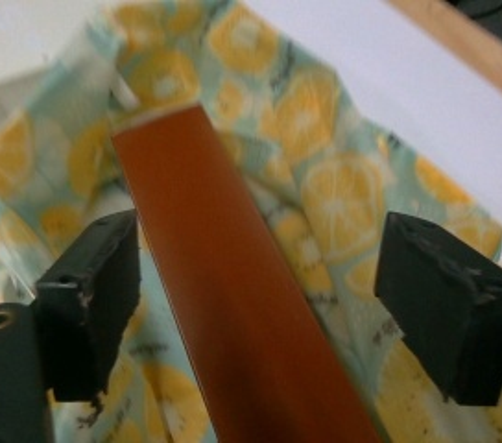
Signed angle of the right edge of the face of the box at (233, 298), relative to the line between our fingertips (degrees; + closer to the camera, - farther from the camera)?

2

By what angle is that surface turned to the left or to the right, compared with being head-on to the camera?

0°

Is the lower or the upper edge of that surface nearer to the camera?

The lower edge

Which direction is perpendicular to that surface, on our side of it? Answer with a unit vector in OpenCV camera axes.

(0.04, -0.49, -0.87)

